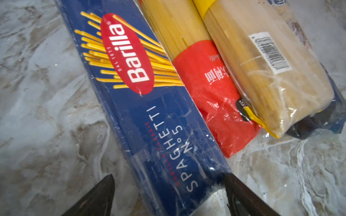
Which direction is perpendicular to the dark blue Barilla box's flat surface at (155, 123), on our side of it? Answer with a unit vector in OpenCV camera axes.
(0.12, -0.30, -0.94)
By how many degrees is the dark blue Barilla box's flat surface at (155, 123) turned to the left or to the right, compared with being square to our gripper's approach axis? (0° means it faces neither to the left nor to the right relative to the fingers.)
7° right
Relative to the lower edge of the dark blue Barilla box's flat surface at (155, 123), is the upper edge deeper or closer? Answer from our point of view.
deeper
